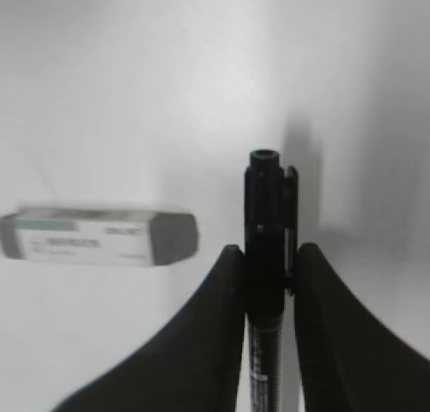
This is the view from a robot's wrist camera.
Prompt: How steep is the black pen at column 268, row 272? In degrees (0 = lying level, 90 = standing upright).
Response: 3 degrees

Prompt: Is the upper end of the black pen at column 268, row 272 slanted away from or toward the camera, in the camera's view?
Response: Toward the camera

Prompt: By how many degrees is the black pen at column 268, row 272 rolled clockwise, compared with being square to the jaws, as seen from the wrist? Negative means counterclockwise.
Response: 2

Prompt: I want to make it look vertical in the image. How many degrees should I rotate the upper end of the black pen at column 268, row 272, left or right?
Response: Turn it left by 2 degrees

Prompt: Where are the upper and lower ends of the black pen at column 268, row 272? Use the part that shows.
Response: column 271, row 149 and column 264, row 411

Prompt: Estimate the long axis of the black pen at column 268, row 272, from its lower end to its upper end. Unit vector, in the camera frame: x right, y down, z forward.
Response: (-0.02, -0.94, -0.35)

